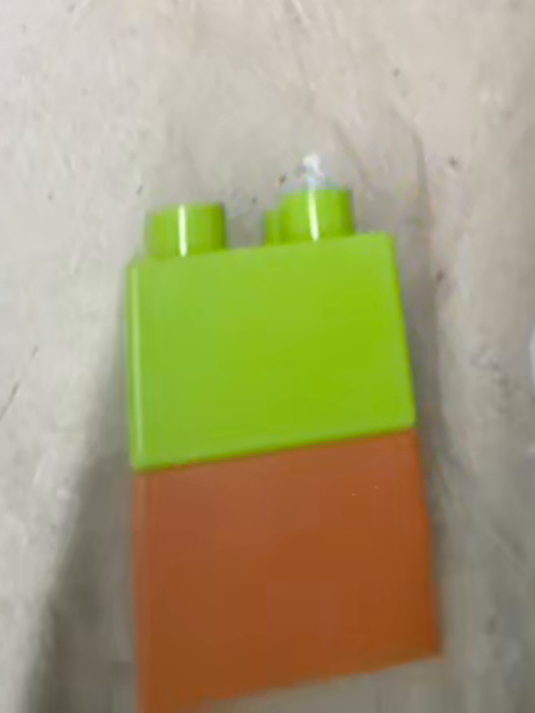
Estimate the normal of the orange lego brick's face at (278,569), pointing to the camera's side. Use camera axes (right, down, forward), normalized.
(0.14, 0.12, -0.98)
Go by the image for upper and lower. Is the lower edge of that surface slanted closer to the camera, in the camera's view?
No.
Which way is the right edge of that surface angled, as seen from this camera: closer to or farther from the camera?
Farther from the camera.
